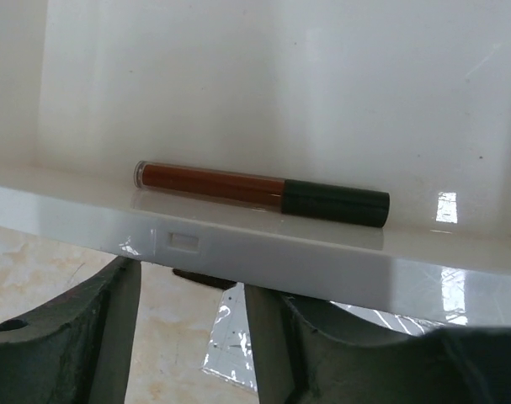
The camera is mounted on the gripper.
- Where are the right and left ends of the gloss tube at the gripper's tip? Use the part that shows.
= <388, 213> and <134, 171>
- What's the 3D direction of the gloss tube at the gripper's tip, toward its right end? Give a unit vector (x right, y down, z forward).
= [0.97, 0.17, -0.16]
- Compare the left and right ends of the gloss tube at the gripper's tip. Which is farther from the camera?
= The left end.
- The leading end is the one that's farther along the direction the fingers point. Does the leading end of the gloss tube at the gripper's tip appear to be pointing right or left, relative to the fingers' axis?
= Left.
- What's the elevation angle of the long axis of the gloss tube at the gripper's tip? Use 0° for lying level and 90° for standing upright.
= 1°.
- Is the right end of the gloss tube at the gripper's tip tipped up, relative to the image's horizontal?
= No.
